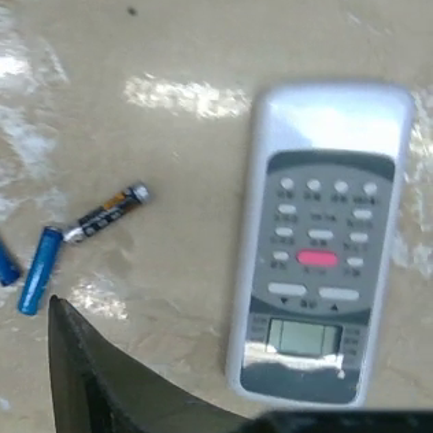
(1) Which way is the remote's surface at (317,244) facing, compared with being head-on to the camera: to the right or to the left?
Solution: Right
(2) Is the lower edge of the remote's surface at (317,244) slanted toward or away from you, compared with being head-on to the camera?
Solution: Away
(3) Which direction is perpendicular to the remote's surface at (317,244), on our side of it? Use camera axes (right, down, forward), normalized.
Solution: [0.09, 0.11, -0.99]
